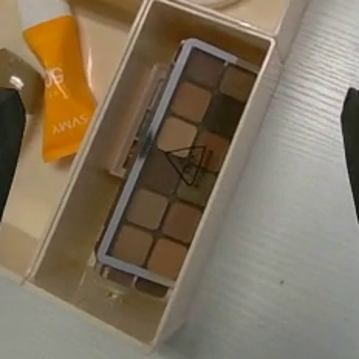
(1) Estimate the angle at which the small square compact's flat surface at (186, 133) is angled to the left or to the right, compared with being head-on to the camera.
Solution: to the right by 8 deg
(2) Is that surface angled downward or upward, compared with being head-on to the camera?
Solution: downward
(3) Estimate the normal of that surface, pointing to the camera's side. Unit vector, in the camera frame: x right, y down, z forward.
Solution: [0.13, 0.22, -0.97]
